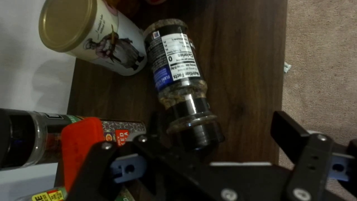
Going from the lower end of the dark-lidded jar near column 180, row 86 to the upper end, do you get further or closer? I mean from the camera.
further
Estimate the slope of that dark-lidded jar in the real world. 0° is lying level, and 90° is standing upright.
4 deg
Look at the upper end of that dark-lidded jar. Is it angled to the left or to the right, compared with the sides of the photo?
to the left
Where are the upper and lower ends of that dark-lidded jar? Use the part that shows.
column 161, row 19 and column 198, row 150
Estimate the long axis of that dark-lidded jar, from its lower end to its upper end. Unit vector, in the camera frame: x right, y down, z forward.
x=-0.26, y=-0.95, z=0.19
